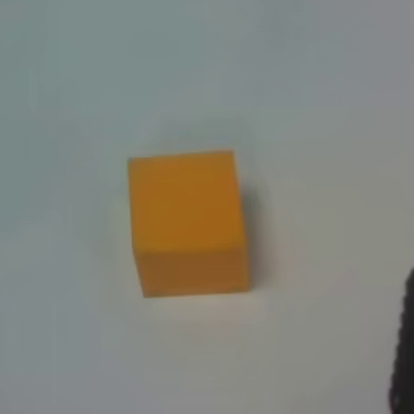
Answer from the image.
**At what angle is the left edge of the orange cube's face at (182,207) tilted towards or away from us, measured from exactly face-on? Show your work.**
Normal (right, down, forward): [-0.04, -0.48, -0.88]
Result: away by 4 degrees

